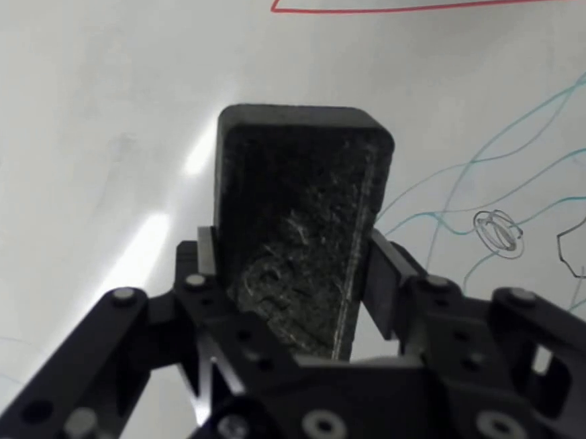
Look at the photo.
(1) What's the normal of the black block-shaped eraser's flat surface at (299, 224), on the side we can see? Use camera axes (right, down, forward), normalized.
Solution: x=0.16, y=0.39, z=-0.91
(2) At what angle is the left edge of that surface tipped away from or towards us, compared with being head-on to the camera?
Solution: Towards by 11°
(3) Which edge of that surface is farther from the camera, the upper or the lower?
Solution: Lower
